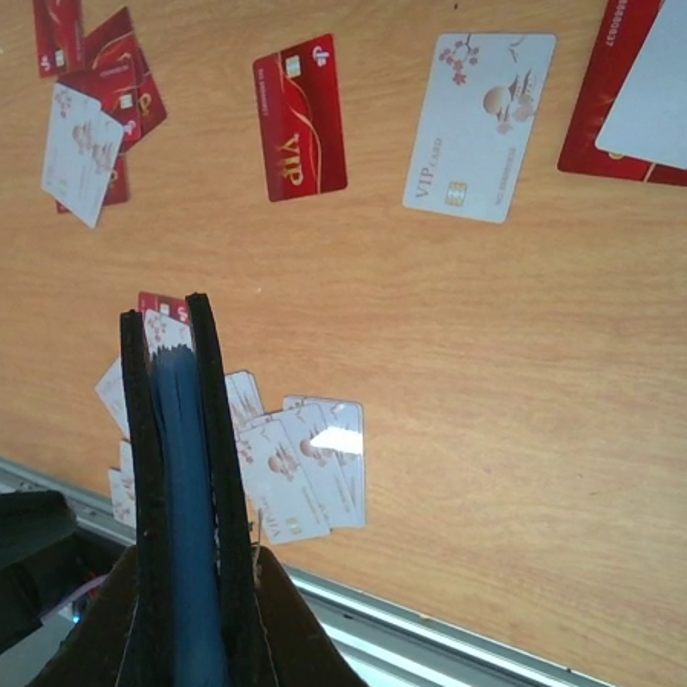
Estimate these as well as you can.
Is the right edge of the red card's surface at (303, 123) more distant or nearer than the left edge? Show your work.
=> Normal (right, down, forward): (-0.42, 0.21, -0.88)
Result: nearer
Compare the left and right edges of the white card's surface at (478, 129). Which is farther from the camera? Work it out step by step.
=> Normal (right, down, forward): (-0.42, 0.21, -0.88)
Result: the left edge
